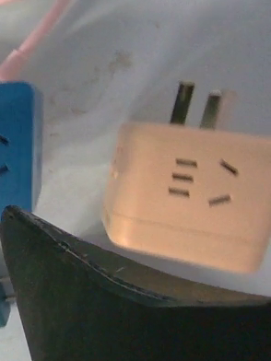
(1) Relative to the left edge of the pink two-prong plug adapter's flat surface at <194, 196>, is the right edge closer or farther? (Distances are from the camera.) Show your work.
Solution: Normal (right, down, forward): (0.15, 0.14, -0.98)
Result: farther
